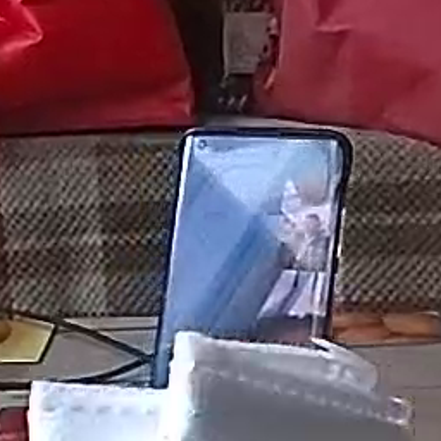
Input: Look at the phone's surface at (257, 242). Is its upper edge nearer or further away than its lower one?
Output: further away
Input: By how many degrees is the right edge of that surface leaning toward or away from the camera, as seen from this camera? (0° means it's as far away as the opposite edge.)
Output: toward the camera by 19 deg
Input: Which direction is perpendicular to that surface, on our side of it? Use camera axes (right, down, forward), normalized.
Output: (-0.35, -0.23, -0.91)
